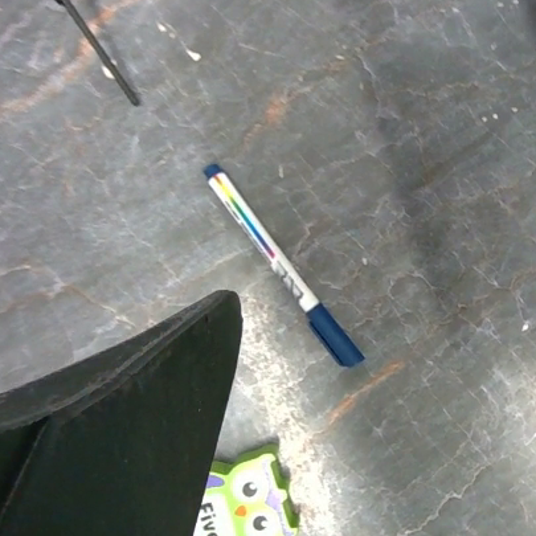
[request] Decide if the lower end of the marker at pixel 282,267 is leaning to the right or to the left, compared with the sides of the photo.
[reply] To the right
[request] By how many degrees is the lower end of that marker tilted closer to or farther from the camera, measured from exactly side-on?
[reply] Closer to the camera by 2°
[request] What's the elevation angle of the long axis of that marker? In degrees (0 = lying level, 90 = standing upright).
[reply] 1°
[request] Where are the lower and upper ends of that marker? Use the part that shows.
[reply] 355,365 and 207,166
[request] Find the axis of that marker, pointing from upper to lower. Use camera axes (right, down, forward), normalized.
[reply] (0.59, 0.81, -0.06)
